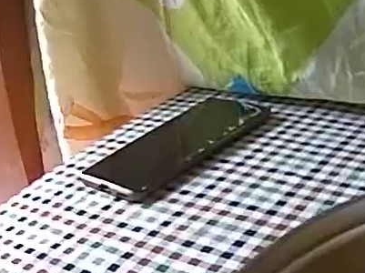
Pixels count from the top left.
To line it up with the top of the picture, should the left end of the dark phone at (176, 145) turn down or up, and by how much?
Turn it up by 29°

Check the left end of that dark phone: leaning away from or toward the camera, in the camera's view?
Toward the camera

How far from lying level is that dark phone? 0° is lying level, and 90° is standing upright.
1°

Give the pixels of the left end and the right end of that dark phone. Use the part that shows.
(91, 195) and (263, 98)

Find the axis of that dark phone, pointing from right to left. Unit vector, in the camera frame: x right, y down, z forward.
x=-0.74, y=0.38, z=-0.56

